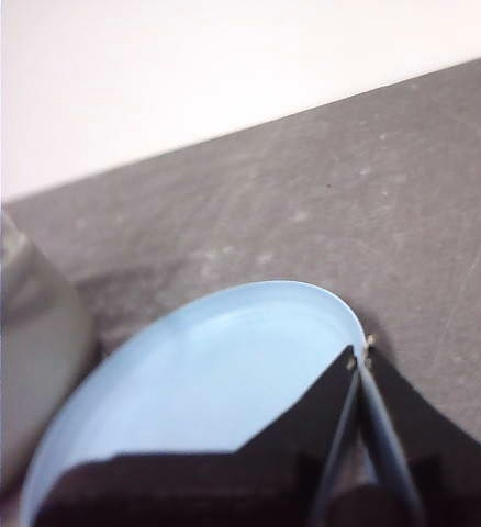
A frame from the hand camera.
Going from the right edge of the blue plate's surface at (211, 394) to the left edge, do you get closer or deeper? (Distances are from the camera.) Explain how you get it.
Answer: Normal (right, down, forward): [-0.43, -0.76, -0.49]
Result: Deeper
